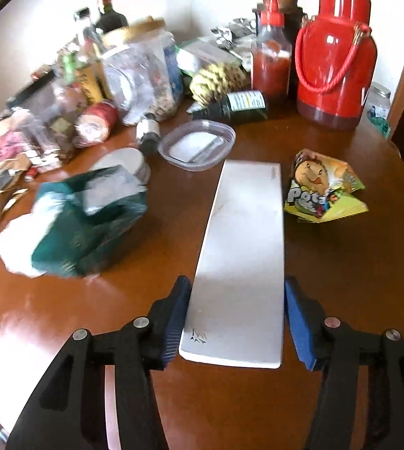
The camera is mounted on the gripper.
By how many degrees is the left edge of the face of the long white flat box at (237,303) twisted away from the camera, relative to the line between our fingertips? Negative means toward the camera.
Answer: 2
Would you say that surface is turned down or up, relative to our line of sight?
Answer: Up
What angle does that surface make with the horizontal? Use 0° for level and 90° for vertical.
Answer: 8°
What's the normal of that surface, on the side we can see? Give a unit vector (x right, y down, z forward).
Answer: x=-0.14, y=-0.66, z=-0.74
